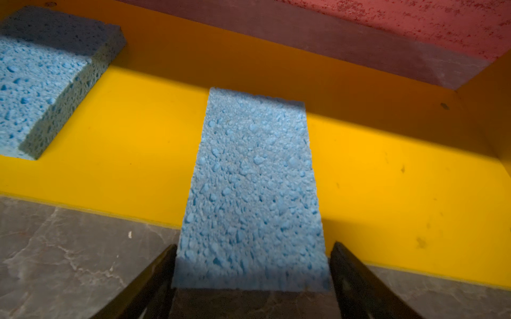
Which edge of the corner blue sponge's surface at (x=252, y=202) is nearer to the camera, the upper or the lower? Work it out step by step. Normal (right, down, forward): x=0.18, y=-0.49, z=-0.86
Result: Lower.
